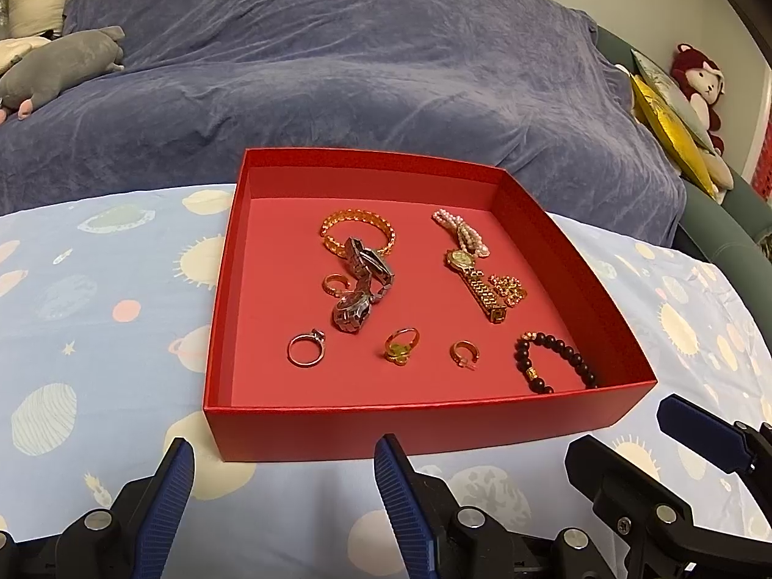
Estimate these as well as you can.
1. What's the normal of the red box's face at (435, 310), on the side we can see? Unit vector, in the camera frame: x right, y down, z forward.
[0.19, -0.73, -0.66]
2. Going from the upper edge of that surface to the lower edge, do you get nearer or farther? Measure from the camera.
Nearer
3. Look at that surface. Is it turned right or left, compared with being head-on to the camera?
Right
